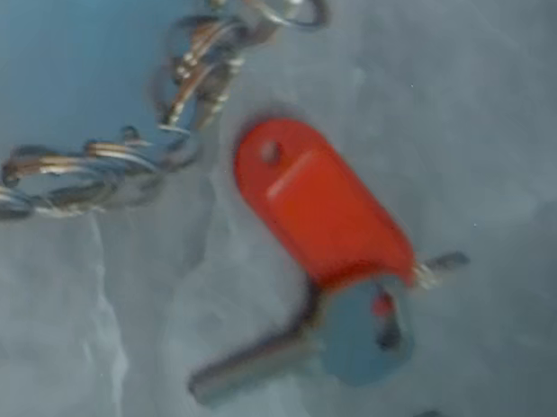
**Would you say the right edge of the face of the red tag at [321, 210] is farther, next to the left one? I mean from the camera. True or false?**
true

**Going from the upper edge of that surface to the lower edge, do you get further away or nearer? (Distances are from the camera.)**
further away

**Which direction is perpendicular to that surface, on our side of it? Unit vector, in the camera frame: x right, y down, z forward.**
(0.65, 0.32, -0.68)

